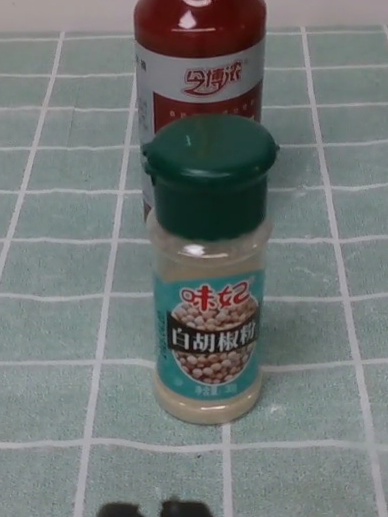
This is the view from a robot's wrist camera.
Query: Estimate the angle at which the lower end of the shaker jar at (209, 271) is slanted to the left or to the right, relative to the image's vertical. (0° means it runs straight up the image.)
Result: Left by 1°.
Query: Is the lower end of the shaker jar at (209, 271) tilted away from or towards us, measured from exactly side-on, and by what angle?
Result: Away by 37°.
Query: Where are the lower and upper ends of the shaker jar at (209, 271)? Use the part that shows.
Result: (205, 423) and (213, 114)
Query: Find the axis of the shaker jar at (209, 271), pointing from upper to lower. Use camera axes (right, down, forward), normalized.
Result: (-0.01, 0.82, 0.58)
